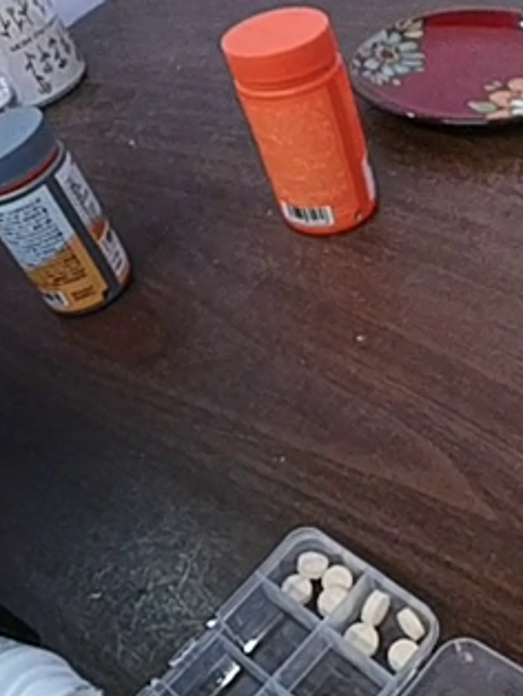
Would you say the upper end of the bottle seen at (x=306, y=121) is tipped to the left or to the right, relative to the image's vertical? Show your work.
Ends: upper (x=270, y=11); lower (x=336, y=233)
Result: to the left
